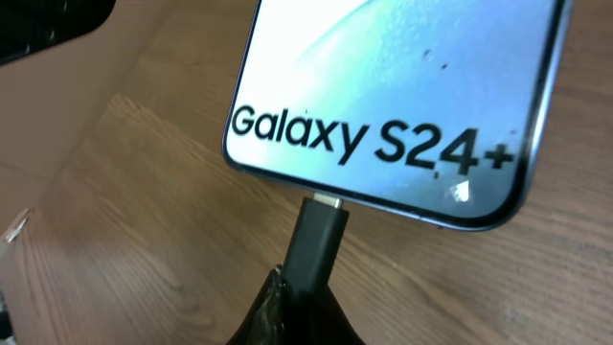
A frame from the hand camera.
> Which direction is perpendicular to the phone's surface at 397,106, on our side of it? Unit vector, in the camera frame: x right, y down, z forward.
x=-0.48, y=-0.17, z=-0.86
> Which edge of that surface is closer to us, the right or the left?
right
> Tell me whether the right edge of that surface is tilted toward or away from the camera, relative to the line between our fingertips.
toward
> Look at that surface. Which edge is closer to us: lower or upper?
lower
